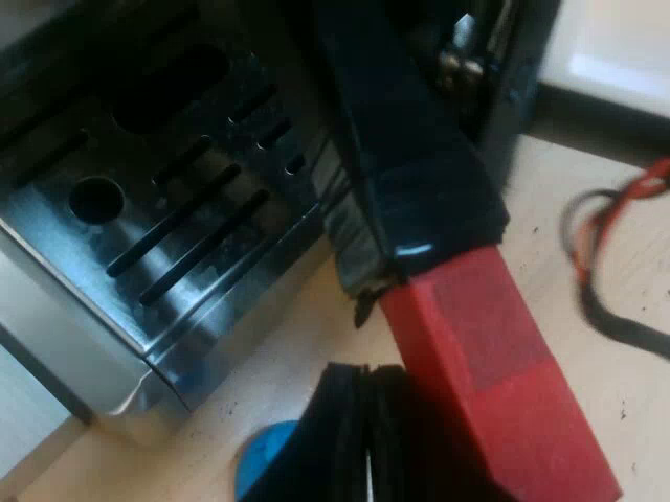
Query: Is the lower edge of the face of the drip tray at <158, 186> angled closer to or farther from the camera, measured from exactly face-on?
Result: closer to the camera
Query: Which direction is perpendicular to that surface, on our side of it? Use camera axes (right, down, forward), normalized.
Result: x=0.24, y=-0.34, z=-0.91
